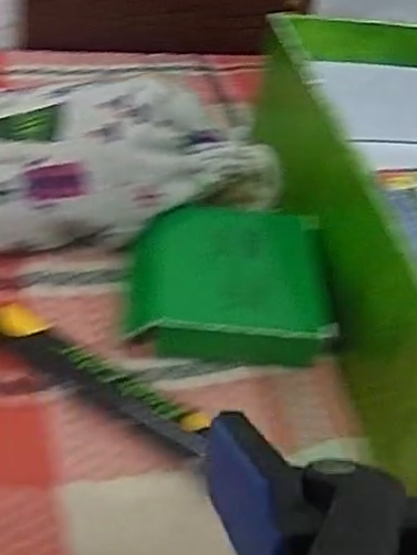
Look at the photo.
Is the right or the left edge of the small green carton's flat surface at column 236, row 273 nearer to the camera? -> Left
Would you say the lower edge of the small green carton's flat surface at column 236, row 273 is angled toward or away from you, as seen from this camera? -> Toward
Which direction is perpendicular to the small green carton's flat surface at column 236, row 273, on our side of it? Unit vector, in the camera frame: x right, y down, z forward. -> [0.17, -0.63, -0.76]
